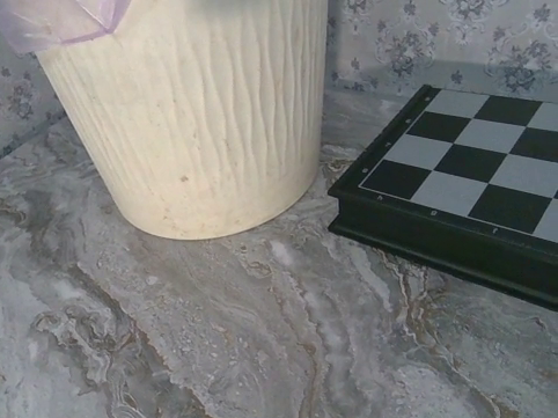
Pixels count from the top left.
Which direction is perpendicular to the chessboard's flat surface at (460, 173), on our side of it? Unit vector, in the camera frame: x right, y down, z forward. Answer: [-0.10, -0.76, -0.65]
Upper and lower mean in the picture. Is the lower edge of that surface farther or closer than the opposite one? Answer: closer
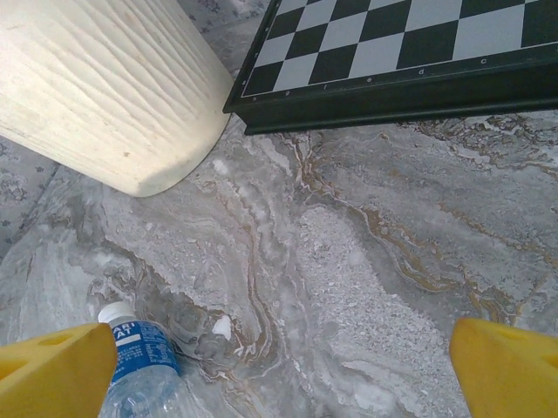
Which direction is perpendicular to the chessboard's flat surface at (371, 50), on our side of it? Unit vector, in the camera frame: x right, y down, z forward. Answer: [-0.51, -0.43, -0.75]
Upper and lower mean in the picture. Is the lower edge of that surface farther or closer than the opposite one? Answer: closer
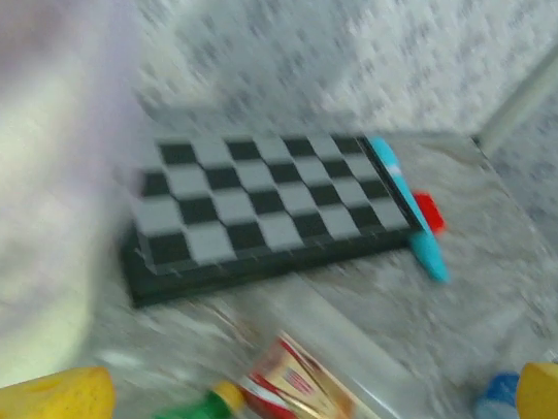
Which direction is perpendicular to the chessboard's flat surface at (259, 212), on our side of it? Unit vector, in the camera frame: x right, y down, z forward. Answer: [0.30, -0.60, -0.74]
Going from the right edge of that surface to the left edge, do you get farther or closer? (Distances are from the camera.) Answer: closer
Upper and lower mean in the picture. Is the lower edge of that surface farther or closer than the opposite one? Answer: closer
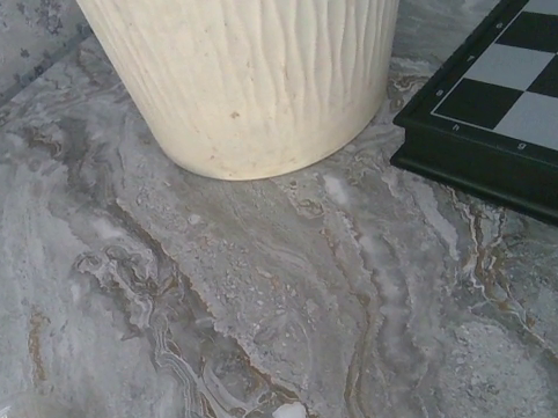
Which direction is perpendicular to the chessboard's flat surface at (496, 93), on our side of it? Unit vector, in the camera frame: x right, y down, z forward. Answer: [-0.14, -0.63, -0.77]
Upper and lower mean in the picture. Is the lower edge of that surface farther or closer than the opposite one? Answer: closer
